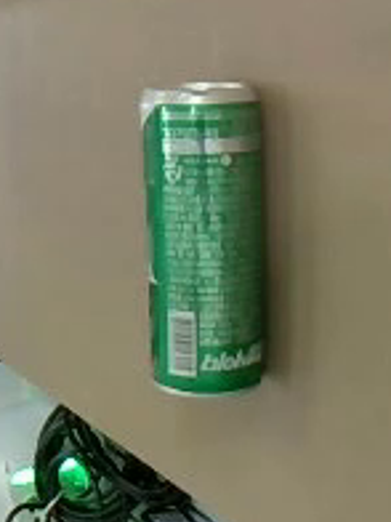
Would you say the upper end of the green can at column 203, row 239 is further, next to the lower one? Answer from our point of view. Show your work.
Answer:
Ends: upper column 198, row 83; lower column 202, row 395
Axis, lower to upper (right, down, forward): [0.00, -0.98, -0.22]
Result: nope
